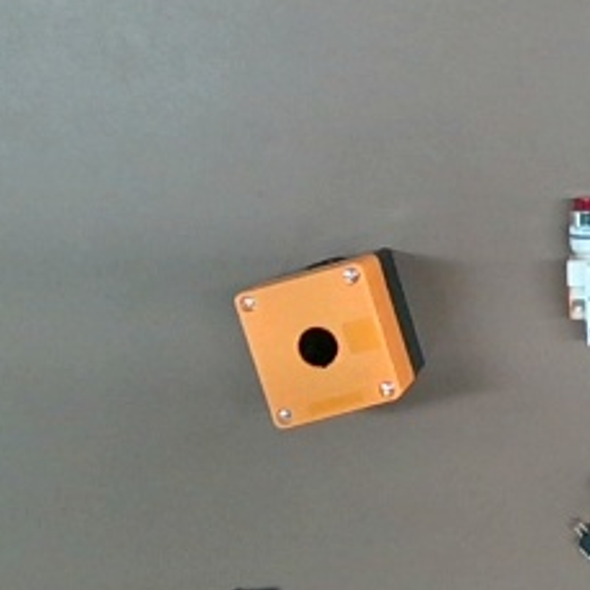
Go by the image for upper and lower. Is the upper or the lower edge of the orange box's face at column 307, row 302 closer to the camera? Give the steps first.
Normal (right, down, forward): (-0.31, 0.17, -0.94)
Result: The upper edge
